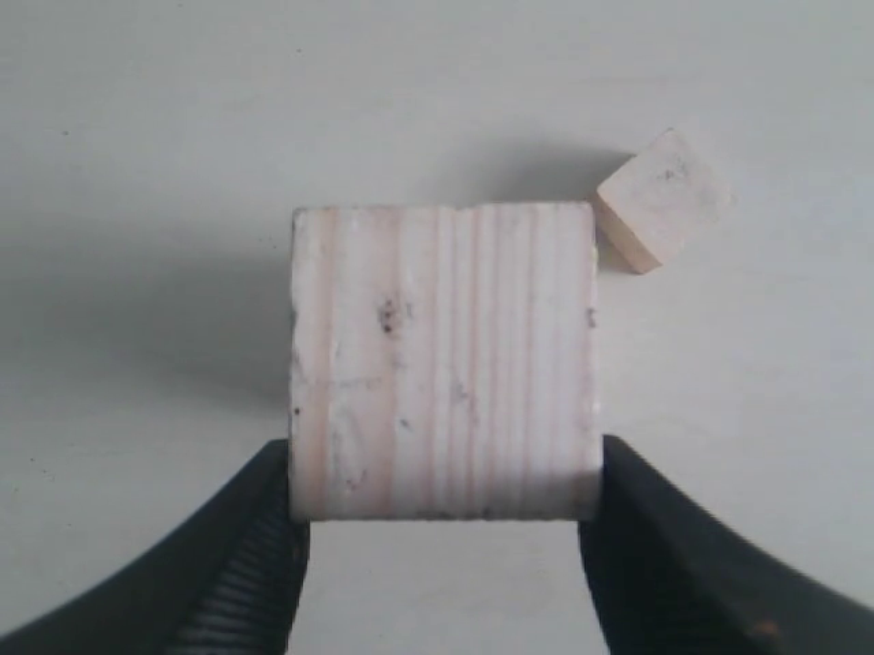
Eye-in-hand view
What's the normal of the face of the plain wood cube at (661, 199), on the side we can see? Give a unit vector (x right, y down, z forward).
x=-0.06, y=-0.03, z=-1.00
